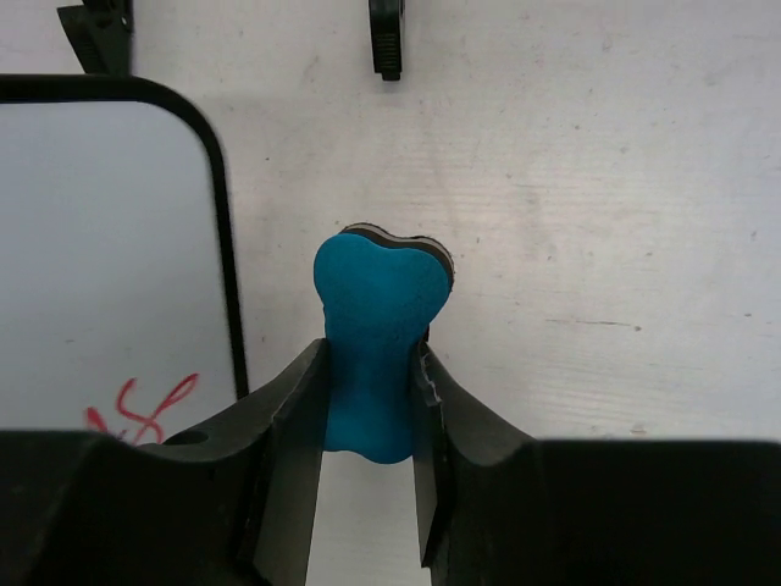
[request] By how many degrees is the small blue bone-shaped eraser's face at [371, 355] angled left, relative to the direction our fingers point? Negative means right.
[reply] 7
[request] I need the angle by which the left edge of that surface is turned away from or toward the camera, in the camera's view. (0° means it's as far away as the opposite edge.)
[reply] away by 9°
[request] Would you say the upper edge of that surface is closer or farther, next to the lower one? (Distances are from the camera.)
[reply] closer
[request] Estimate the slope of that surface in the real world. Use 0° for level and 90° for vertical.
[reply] 15°
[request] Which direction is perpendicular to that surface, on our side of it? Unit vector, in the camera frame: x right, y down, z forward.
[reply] [-0.10, 0.29, -0.95]
